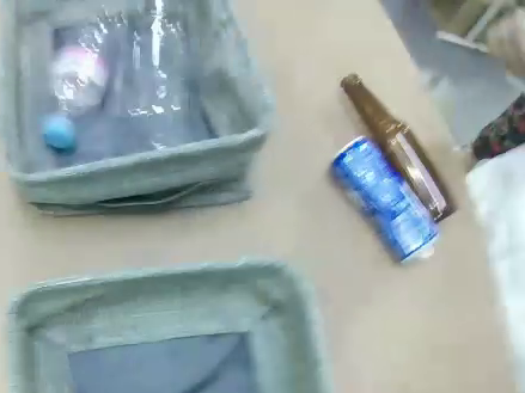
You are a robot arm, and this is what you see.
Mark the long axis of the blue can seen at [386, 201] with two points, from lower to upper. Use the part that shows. [425, 257] and [344, 147]
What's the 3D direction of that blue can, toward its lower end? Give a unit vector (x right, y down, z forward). [0.62, 0.77, -0.15]
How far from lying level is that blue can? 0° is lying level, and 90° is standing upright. 2°
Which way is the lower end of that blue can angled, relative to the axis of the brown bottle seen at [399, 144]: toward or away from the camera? away
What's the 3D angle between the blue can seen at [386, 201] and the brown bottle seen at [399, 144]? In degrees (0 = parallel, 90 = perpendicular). 14°
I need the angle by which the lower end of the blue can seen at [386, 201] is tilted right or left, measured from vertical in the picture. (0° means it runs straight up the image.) 37° right
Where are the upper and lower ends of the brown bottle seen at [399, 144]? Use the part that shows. [344, 78] and [449, 215]
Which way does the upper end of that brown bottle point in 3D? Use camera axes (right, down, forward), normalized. [-0.50, -0.78, 0.36]
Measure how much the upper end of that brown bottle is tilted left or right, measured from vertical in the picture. 37° left
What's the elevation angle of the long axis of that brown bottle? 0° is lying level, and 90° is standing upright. 6°
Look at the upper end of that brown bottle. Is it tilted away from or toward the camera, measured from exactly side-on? away
